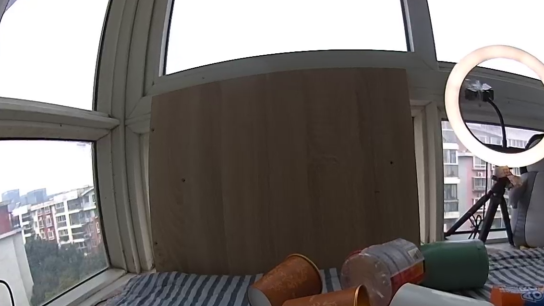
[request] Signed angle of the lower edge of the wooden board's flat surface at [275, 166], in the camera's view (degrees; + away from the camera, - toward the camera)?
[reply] -7
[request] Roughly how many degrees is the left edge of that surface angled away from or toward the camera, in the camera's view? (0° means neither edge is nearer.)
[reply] Away by 9 degrees
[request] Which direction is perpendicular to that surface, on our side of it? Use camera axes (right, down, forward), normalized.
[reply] (-0.17, -0.17, -0.97)
